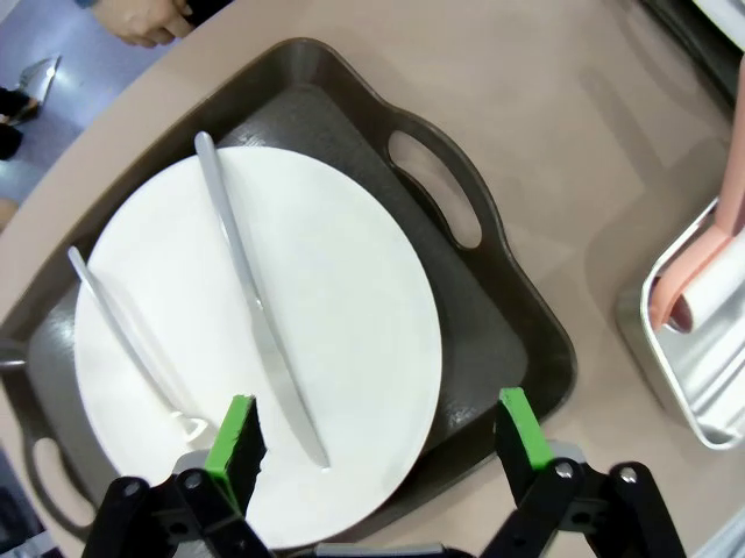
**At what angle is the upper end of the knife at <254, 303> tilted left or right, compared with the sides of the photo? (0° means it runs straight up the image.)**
Left by 20 deg

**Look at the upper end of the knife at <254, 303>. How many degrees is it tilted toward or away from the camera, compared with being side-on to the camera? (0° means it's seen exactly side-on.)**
0 deg

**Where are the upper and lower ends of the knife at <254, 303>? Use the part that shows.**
<201, 131> and <321, 469>

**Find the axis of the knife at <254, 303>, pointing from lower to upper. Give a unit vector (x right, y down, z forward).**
x=-0.33, y=-0.94, z=-0.03

